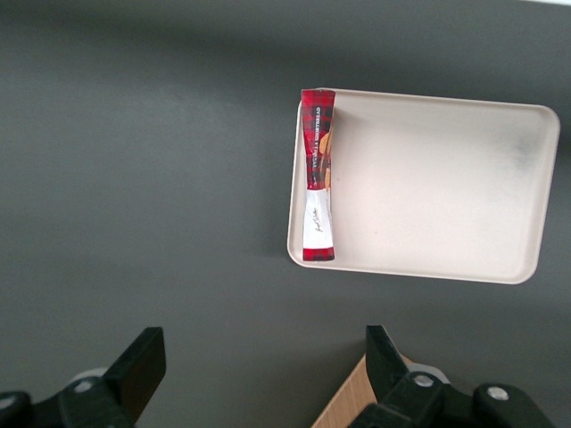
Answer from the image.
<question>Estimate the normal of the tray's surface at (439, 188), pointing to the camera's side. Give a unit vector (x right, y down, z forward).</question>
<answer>(-0.05, 0.09, -0.99)</answer>
